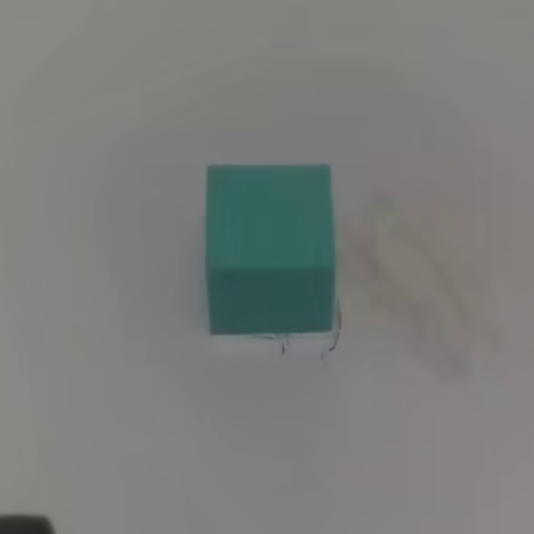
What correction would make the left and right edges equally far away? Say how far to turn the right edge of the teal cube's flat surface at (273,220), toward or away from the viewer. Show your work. Normal (right, down, forward): [0.01, -0.56, -0.83]
Result: Turn it 1 degree toward the viewer
